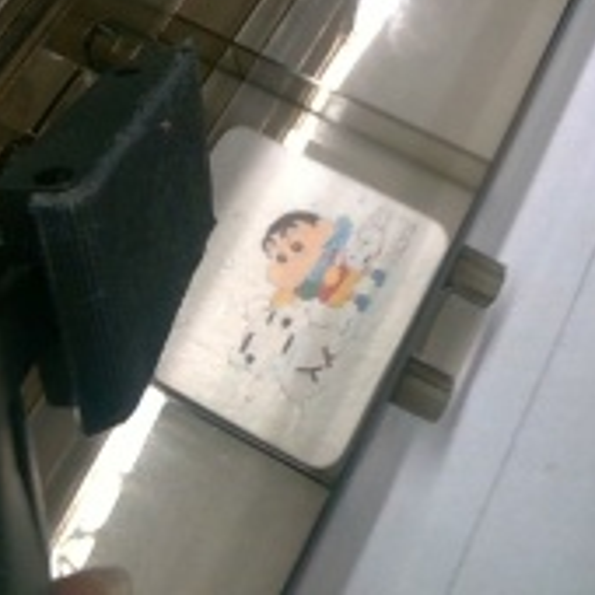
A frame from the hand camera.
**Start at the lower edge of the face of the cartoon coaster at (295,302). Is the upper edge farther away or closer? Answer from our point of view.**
Farther away.

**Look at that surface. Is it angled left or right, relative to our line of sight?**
Left.

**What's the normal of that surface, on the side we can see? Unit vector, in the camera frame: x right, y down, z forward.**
x=-0.15, y=-0.23, z=-0.96

